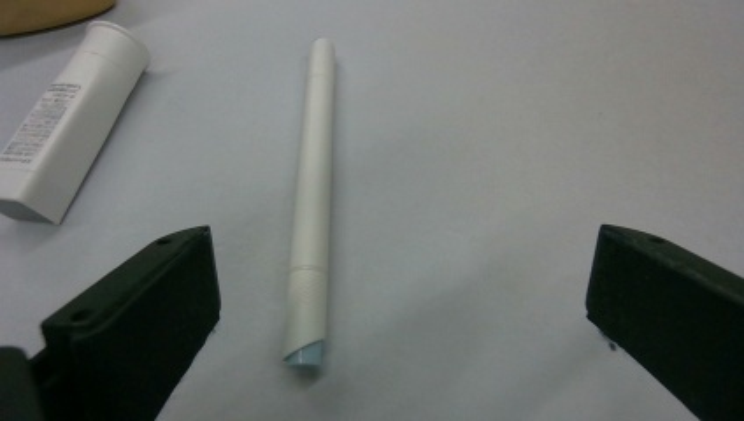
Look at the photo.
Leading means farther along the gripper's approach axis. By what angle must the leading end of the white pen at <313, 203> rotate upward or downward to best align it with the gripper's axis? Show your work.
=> Ends: upper <322, 39>; lower <304, 367>
Axis, lower to upper (right, down, forward): [-0.04, -0.83, 0.55]
Fingers: [0.00, -0.30, 0.95]
Result: Turn it 39 degrees down
